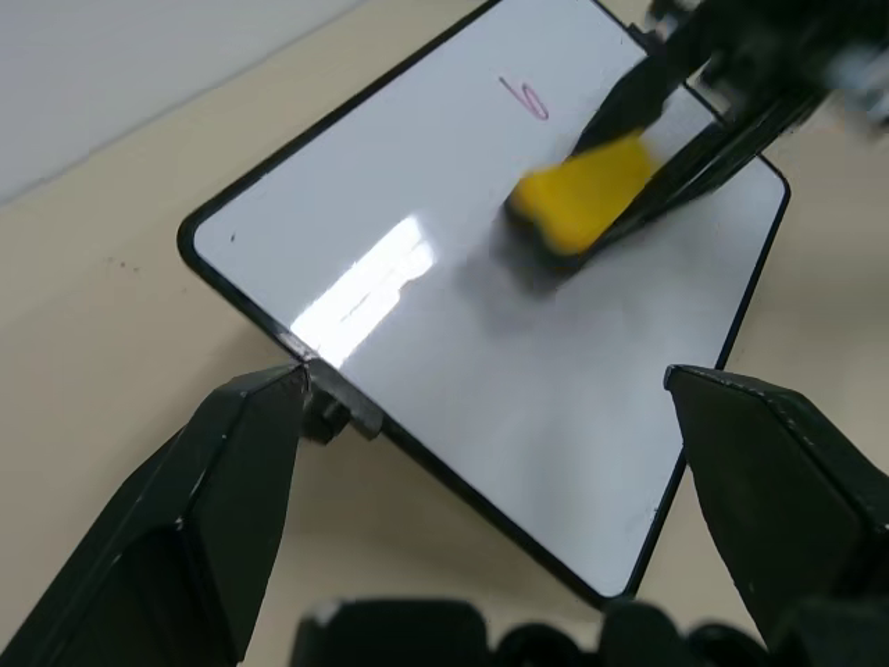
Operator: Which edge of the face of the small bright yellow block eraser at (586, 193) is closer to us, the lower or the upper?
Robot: the lower edge
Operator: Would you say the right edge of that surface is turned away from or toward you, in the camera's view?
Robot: away from me
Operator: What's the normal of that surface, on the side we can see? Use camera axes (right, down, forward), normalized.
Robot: x=0.36, y=-0.35, z=-0.87
